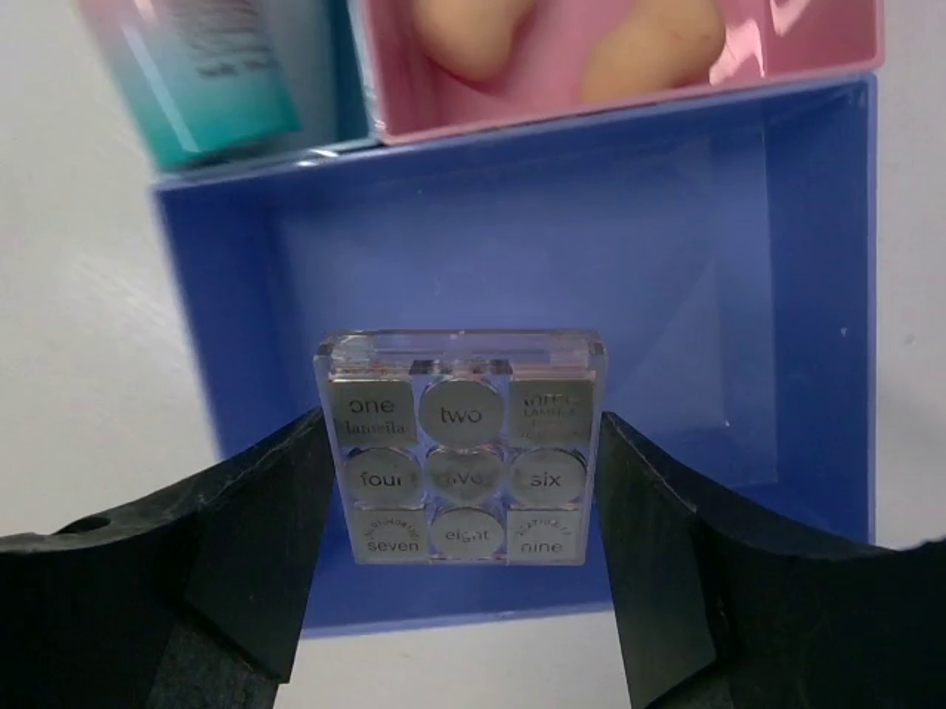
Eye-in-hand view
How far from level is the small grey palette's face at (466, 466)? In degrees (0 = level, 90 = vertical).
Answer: 18°
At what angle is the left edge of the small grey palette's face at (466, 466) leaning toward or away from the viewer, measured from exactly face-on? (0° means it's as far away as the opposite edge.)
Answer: 4° away
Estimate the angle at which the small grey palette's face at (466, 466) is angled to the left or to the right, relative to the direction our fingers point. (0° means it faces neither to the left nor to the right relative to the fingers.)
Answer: 1° left
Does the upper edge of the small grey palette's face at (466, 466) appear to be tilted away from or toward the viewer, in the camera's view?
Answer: toward
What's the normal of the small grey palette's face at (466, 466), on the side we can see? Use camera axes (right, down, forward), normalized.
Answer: (-0.05, 0.51, -0.86)
